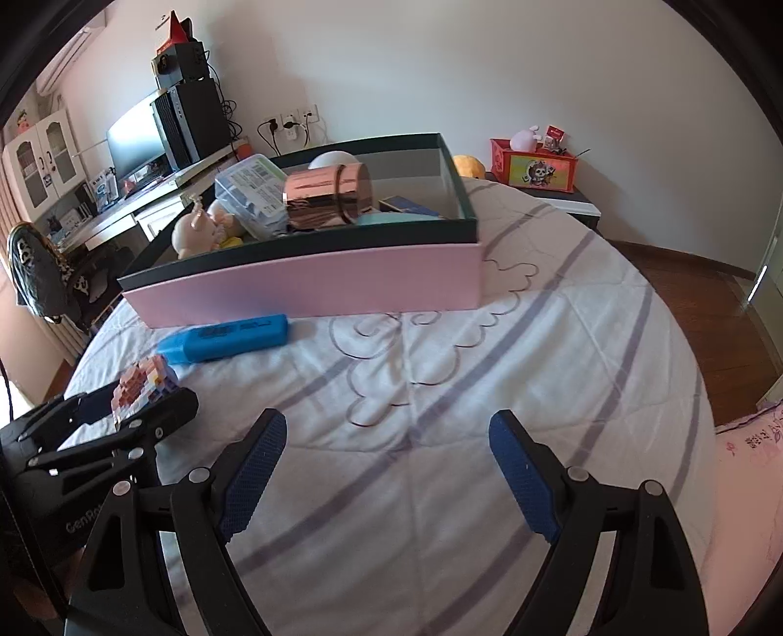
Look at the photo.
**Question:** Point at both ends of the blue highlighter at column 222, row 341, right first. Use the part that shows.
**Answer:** column 288, row 328 and column 157, row 354

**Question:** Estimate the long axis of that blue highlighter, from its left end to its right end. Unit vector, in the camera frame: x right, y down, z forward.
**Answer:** [0.98, -0.17, 0.12]

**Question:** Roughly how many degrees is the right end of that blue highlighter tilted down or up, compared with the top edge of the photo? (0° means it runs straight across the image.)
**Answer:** up by 12 deg

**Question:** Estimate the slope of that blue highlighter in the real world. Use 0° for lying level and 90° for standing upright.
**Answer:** 6 deg

